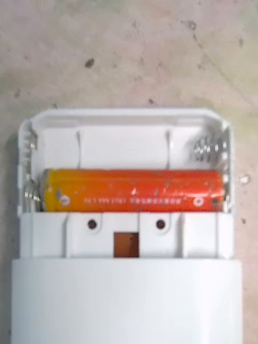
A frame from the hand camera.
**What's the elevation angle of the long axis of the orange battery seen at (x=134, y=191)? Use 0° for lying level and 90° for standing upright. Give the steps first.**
Ends: right (x=225, y=190); left (x=43, y=192)
Axis, left to right (right, down, forward): (1.00, -0.01, 0.01)
Up: (-0.03, -0.26, -0.97)
Result: 2°

